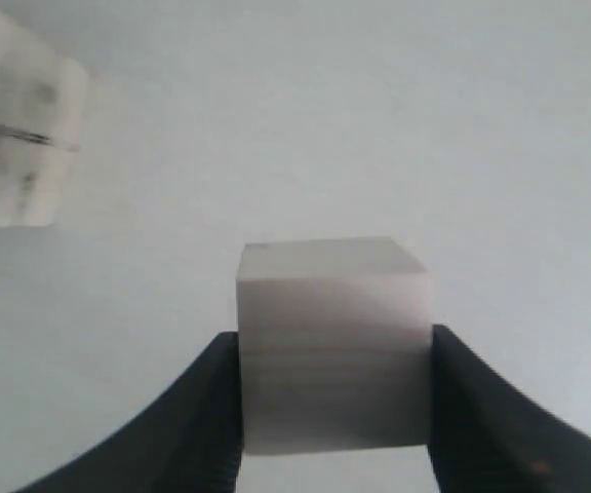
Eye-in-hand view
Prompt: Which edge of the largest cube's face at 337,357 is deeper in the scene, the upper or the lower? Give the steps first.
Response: Normal (right, down, forward): (0.03, 0.13, -0.99)
Result: Lower.

